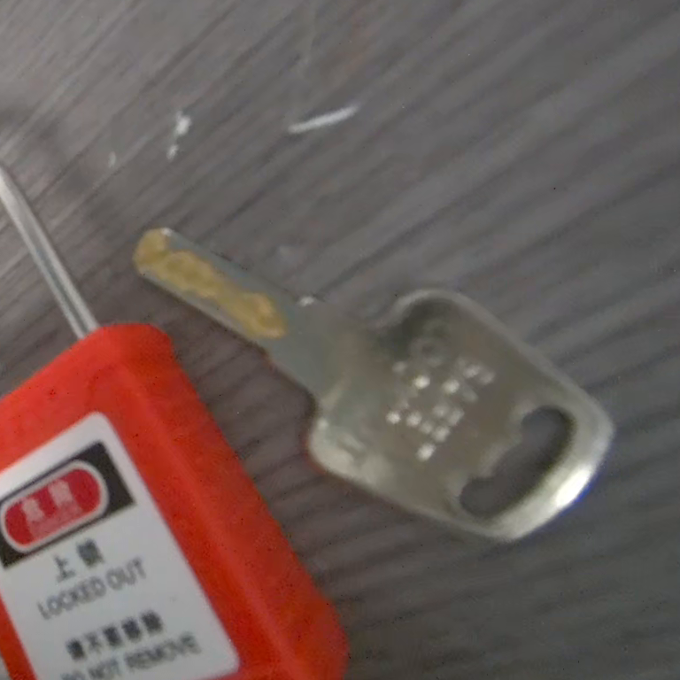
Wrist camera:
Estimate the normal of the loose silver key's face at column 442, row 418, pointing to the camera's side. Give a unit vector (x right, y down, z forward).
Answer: [-0.09, 0.02, -1.00]
